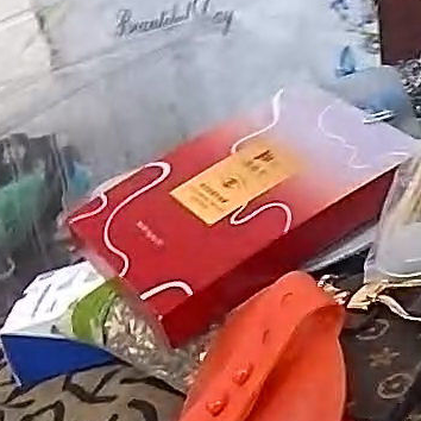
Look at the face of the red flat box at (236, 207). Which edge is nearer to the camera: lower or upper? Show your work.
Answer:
Normal (right, down, forward): (-0.26, -0.78, -0.57)
Result: the lower edge
